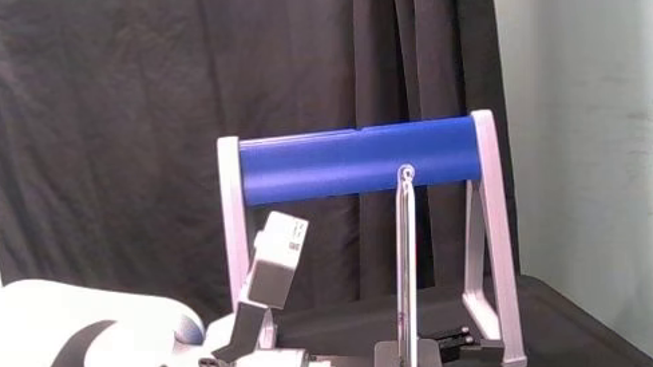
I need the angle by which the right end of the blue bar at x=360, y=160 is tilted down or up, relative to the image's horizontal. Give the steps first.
Ends: right x=477, y=145; left x=242, y=176
Result: up by 7 degrees
